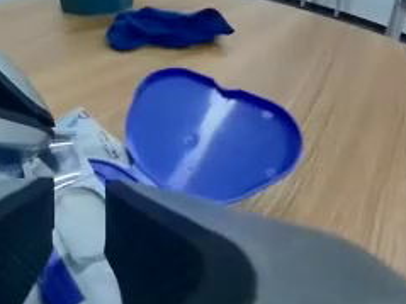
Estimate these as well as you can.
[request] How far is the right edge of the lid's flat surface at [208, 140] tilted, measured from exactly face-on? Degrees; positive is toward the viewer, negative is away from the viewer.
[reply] 6
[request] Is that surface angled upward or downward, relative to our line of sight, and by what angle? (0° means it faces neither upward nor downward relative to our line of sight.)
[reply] up by 27 deg
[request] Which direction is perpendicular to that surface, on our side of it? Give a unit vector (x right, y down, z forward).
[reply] (-0.10, -0.42, -0.90)
